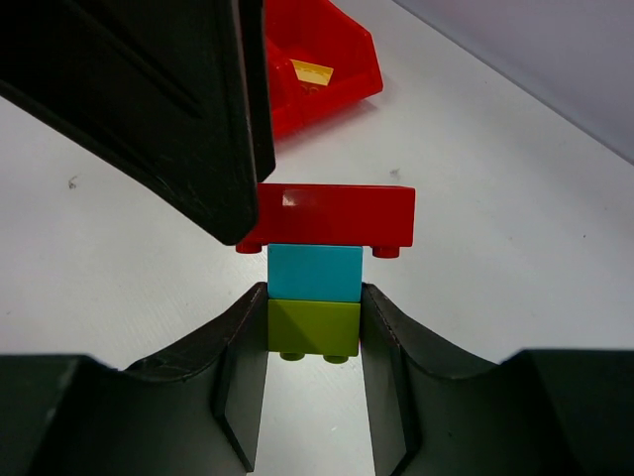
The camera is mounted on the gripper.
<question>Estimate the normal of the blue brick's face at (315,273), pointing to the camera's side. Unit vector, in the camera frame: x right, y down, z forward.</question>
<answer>(-0.08, 0.14, -0.99)</answer>
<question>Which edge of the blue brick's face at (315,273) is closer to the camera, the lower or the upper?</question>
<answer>Upper.</answer>
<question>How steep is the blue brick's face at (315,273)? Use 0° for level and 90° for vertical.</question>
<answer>40 deg.</answer>
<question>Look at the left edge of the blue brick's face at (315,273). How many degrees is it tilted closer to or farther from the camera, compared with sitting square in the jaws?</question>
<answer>Farther by 4 deg.</answer>
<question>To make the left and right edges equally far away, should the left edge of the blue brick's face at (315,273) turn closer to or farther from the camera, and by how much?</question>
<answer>Turn it closer to the camera by 5 deg.</answer>
